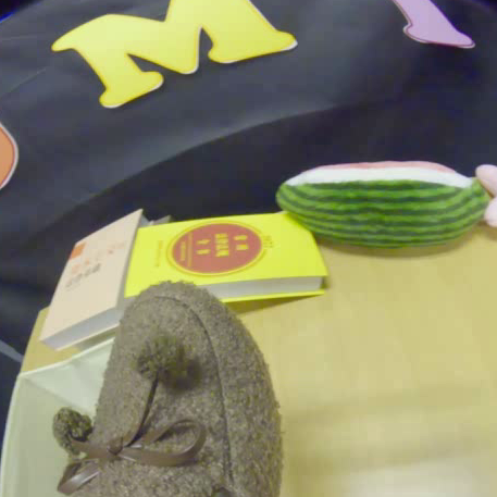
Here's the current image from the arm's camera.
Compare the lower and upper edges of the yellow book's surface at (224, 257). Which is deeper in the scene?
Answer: Upper.
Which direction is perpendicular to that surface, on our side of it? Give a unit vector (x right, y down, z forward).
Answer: (-0.01, -0.79, -0.61)
